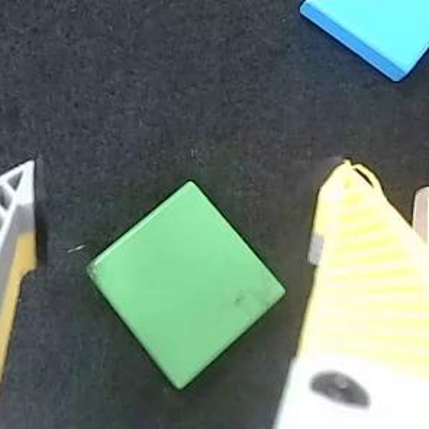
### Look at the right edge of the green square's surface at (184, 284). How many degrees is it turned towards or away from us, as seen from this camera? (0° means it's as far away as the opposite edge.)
away by 9°

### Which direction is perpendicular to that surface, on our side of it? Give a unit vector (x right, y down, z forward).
[0.20, -0.14, -0.97]

